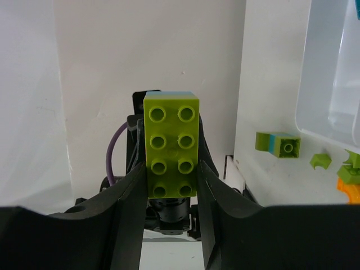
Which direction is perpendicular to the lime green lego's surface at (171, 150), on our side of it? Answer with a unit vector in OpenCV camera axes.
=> x=0.05, y=0.28, z=-0.96
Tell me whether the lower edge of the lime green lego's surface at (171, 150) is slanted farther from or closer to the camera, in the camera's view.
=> Farther
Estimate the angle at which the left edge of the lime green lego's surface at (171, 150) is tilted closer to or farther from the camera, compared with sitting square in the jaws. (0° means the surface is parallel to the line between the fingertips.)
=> 3° closer
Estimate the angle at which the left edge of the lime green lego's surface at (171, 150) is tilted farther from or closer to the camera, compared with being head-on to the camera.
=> 1° closer
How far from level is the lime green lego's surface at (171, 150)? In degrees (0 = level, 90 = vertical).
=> 88°
